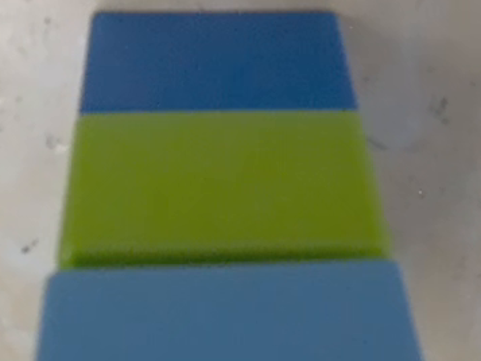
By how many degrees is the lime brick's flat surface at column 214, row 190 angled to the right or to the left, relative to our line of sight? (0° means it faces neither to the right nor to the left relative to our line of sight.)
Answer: Left by 1 degree.
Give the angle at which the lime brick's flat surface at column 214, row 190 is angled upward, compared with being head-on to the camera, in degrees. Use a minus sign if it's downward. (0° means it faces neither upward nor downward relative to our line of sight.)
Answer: 42
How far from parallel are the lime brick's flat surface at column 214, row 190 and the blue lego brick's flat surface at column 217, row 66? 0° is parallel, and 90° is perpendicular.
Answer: 8 degrees.
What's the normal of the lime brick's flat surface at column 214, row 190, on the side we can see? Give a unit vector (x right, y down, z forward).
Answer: x=0.01, y=-0.67, z=-0.74
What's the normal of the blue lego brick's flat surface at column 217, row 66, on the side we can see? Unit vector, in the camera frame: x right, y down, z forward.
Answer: x=0.01, y=-0.77, z=-0.64
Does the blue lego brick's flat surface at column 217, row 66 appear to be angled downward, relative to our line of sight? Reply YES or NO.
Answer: NO
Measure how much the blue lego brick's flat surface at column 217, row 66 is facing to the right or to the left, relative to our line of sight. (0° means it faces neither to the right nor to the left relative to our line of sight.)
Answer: 0 degrees.
